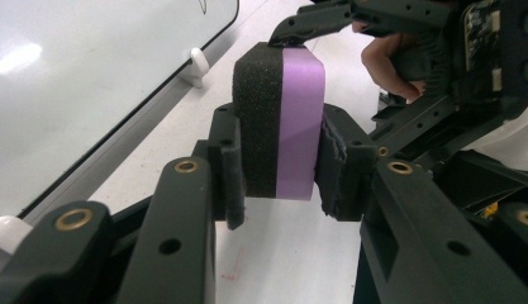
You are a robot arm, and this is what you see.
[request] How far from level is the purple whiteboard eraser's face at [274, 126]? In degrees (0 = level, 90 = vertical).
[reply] 56°
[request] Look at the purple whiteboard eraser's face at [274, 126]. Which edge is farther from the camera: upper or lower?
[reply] lower
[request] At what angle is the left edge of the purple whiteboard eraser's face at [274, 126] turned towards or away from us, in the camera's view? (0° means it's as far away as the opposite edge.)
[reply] 0°
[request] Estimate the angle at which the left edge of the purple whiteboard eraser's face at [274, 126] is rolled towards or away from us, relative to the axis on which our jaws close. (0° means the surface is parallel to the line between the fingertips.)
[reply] 3° away
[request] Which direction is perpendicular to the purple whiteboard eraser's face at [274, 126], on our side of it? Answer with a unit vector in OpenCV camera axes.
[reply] (-0.04, 0.28, -0.96)
